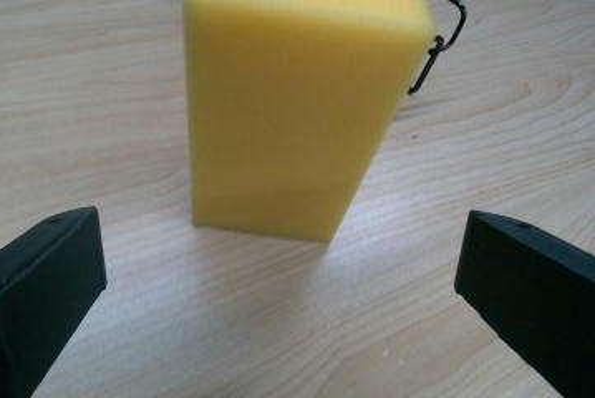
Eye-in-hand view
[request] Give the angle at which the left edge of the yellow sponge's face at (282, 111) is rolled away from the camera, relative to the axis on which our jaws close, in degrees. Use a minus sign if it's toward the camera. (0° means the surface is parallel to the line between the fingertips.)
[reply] 6
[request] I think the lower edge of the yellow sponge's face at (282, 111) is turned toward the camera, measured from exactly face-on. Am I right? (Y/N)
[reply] N
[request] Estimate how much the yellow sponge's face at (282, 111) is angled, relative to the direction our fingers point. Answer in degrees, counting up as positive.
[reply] -34
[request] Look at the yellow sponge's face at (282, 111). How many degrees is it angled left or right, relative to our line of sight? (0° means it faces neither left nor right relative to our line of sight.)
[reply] 2 deg left
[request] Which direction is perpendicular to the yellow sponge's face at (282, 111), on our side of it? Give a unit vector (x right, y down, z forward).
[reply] [-0.01, 0.78, -0.63]
